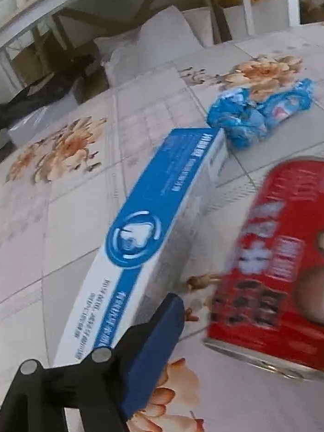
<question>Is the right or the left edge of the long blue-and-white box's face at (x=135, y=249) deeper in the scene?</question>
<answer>The left edge</answer>
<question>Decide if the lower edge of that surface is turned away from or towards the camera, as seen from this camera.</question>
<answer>Towards the camera</answer>
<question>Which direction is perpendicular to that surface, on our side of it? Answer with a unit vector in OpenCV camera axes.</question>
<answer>[-0.39, -0.58, -0.72]</answer>
